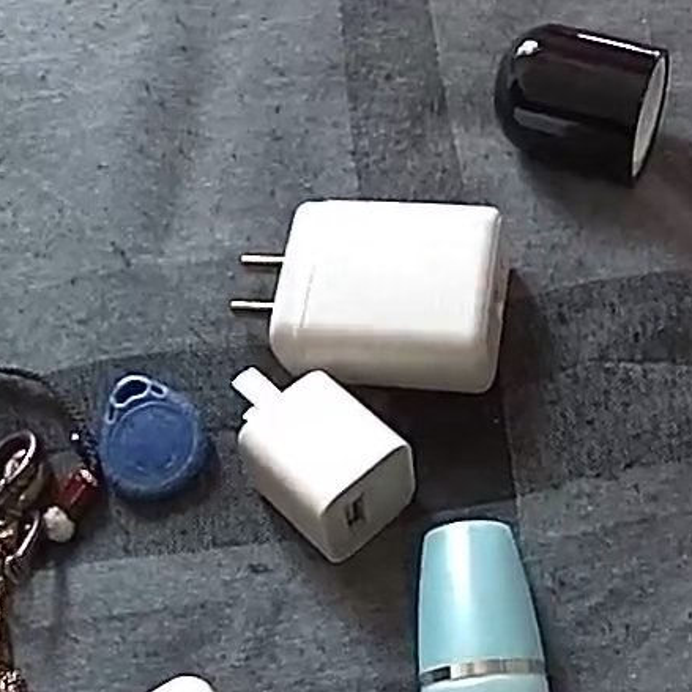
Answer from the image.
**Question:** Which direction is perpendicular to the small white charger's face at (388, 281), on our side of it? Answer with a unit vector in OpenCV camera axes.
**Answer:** (-0.23, -0.39, -0.89)

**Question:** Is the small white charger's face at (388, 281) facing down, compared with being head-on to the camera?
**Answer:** No

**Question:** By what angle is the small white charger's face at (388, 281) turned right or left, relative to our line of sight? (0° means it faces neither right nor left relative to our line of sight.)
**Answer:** 13° left

